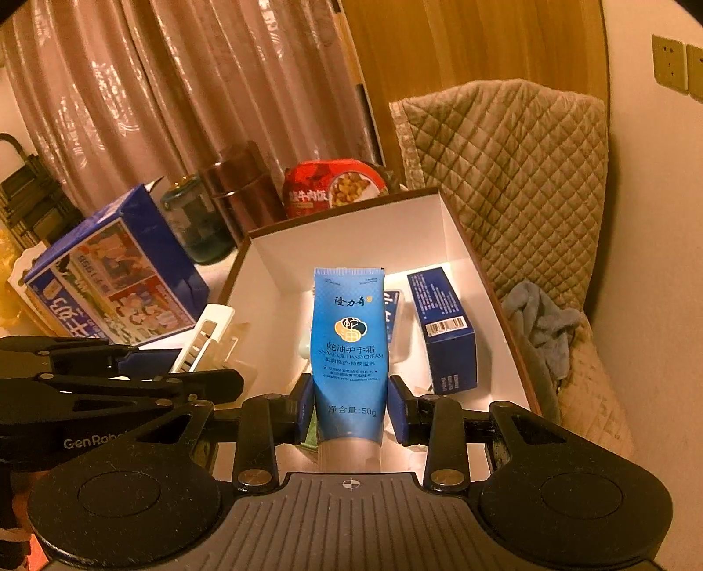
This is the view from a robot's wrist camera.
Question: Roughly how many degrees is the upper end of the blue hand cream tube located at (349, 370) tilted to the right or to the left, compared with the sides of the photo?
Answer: left by 1 degree

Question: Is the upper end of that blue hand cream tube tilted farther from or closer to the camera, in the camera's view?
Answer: farther

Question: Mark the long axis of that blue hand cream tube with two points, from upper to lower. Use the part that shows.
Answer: (348, 268) and (350, 472)

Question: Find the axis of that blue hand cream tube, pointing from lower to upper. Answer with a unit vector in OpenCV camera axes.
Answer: (-0.01, -0.72, 0.70)

